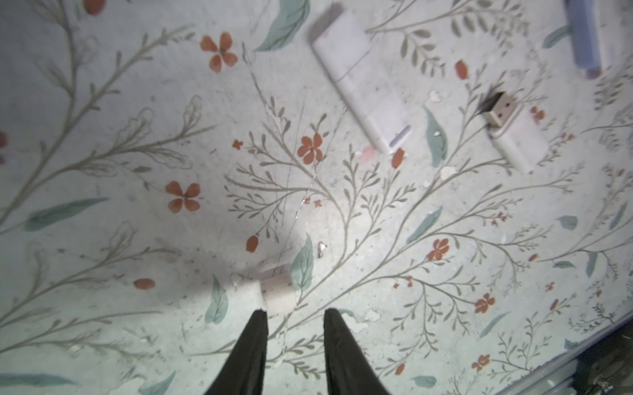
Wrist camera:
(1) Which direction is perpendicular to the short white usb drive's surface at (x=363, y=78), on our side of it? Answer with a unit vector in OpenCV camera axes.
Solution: x=0.32, y=0.24, z=-0.92
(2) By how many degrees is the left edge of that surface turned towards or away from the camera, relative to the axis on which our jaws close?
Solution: towards by 15 degrees
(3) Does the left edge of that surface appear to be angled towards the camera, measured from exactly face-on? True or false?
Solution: true
